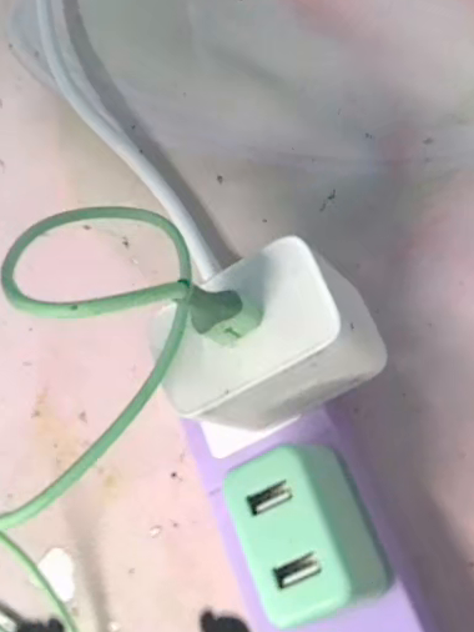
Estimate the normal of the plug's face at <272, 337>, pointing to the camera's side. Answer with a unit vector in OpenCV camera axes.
(-0.37, -0.13, -0.92)
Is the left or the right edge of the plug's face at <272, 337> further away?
the left edge
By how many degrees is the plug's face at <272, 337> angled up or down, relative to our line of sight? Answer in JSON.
{"direction": "up", "degrees": 6}
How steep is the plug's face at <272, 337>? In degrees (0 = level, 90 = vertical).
5 degrees
